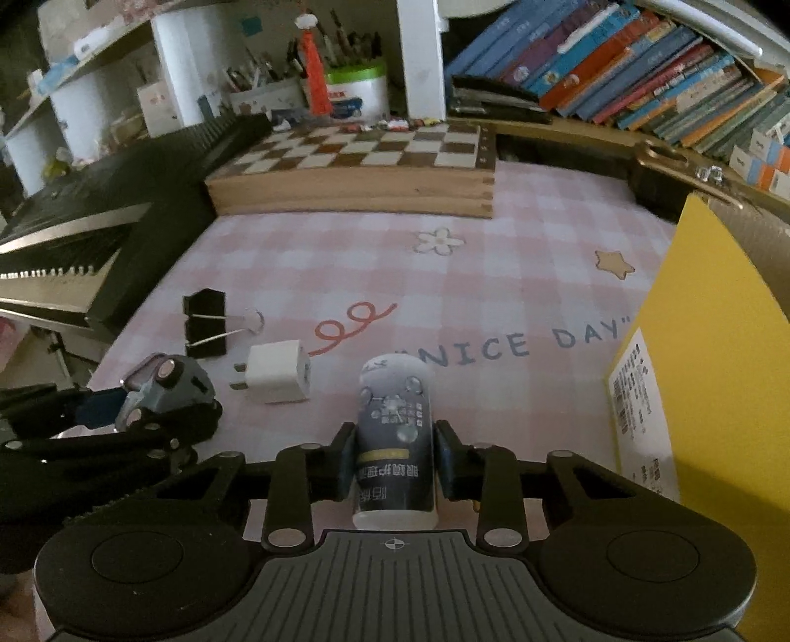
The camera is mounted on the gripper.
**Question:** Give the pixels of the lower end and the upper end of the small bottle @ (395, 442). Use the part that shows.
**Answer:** (397, 530) and (394, 352)

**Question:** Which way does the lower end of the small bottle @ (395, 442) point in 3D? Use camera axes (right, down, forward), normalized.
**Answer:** x=0.01, y=0.73, z=-0.68

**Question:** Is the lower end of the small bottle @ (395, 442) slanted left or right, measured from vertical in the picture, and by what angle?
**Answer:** 1° right

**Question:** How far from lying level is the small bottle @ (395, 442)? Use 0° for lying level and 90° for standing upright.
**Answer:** 0°

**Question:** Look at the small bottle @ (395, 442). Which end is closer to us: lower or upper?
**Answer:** the lower end

